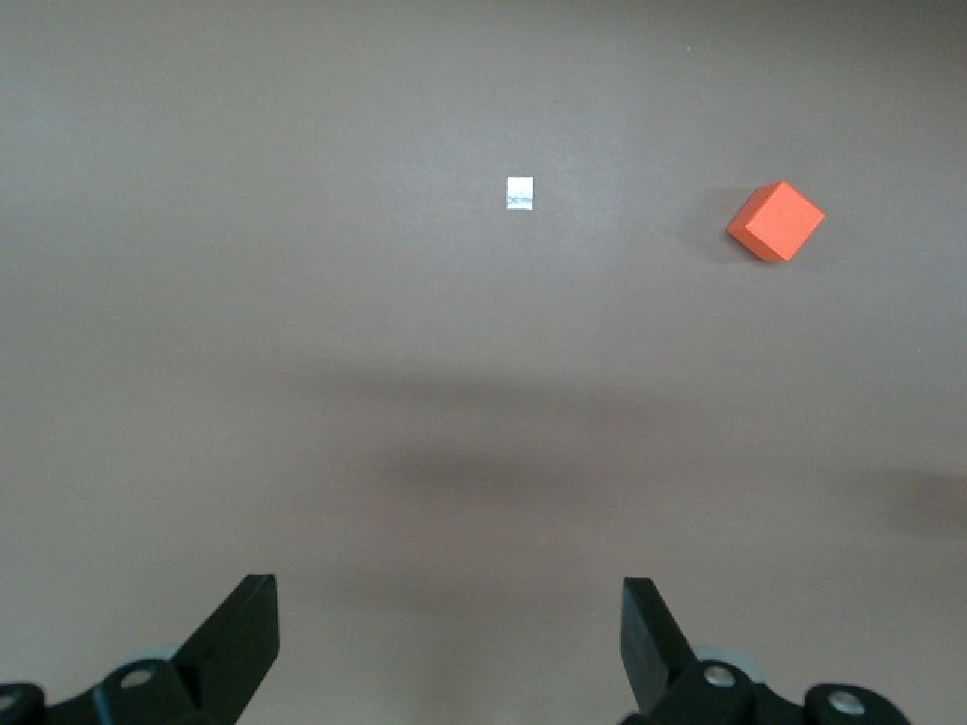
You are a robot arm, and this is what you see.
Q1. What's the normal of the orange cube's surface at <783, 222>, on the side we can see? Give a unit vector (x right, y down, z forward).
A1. (-0.03, 0.25, -0.97)

